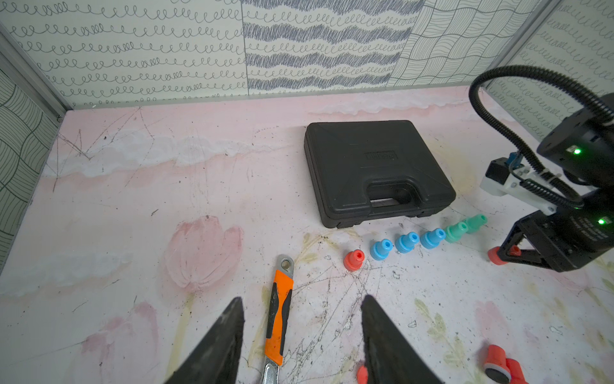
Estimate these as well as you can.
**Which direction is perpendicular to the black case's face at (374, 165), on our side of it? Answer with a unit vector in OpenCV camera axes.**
x=0.14, y=-0.52, z=-0.84

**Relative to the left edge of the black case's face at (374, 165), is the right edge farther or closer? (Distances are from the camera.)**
Farther.

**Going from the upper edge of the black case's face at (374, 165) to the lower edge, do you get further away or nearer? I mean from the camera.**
Nearer.

